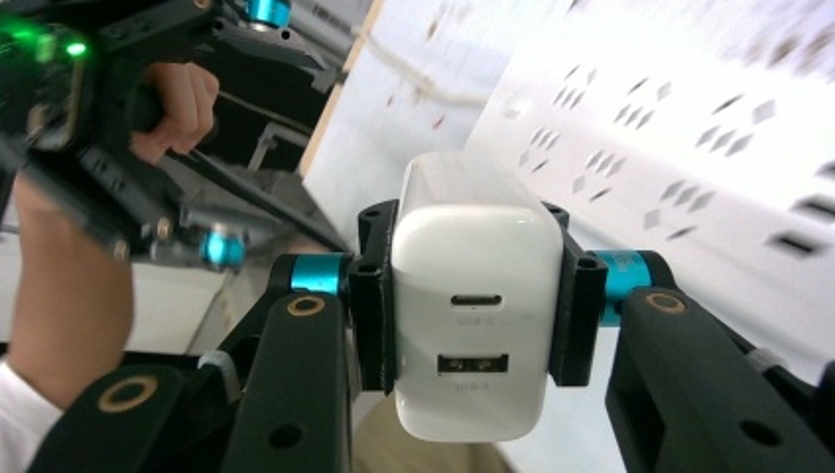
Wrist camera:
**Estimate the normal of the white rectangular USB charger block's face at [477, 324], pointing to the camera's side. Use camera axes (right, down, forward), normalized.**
x=-0.03, y=0.30, z=-0.95

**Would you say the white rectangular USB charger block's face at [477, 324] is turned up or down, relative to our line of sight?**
down

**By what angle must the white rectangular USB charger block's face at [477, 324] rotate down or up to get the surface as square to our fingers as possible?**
0 degrees

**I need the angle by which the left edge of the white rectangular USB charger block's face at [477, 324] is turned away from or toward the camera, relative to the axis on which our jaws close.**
away by 2 degrees

